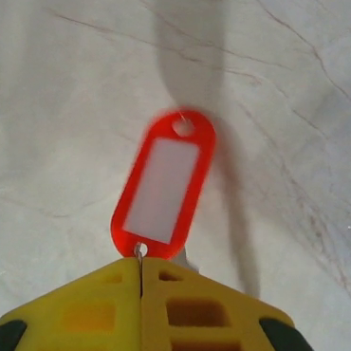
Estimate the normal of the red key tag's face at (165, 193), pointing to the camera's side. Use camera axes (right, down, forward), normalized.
(0.07, -0.26, -0.96)
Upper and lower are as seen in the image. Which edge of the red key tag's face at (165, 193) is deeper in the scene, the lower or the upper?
upper
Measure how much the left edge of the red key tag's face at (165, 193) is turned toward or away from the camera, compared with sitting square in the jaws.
1 deg away
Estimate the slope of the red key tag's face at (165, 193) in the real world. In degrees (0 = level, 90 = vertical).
42 deg
